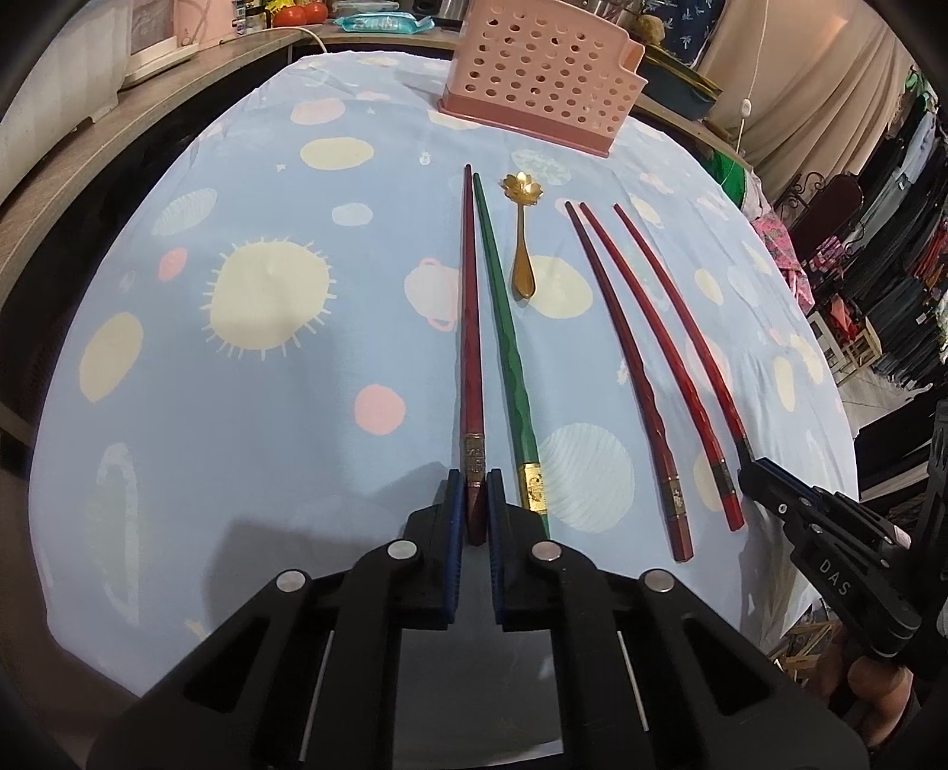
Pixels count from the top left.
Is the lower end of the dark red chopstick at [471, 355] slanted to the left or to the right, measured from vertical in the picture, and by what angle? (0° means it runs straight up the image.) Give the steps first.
Ends: lower [476, 545]; upper [467, 165]
Result: to the right by 1°
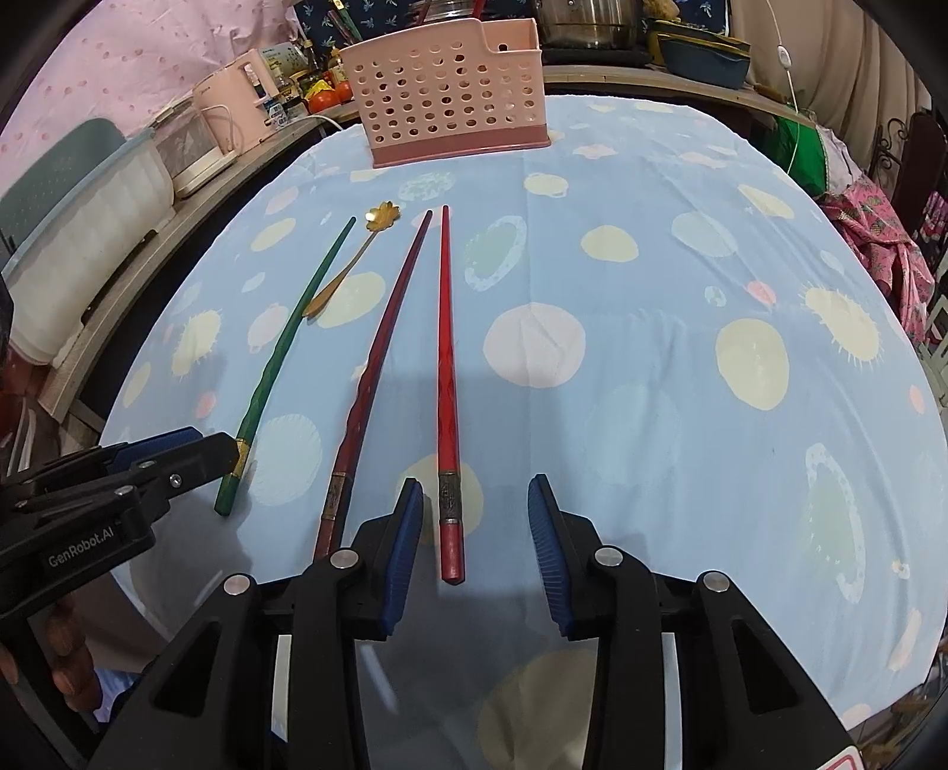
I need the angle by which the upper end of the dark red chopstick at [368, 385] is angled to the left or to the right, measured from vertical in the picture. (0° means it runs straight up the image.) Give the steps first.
Ends: upper [430, 211]; lower [324, 563]
Result: to the right by 17°
